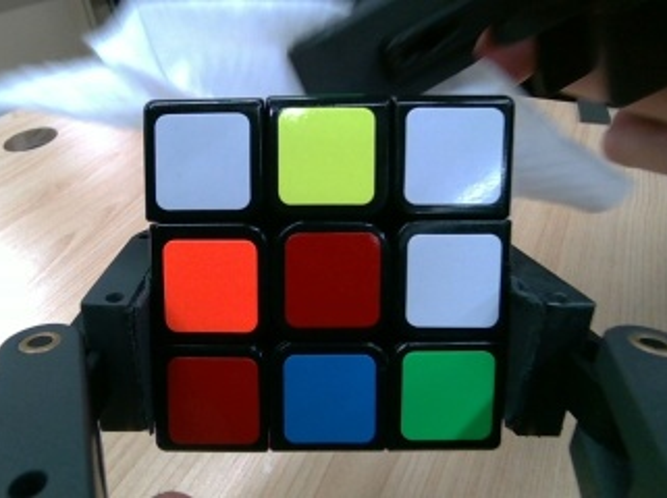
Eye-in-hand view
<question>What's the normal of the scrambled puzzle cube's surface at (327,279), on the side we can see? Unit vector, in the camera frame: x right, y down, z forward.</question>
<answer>x=0.11, y=0.09, z=-0.99</answer>
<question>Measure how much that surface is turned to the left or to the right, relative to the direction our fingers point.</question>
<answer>2 degrees left</answer>
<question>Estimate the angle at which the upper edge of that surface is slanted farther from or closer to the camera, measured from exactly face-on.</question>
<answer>9 degrees closer</answer>
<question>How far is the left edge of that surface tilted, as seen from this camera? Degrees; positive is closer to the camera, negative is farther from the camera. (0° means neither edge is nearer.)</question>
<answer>6</answer>
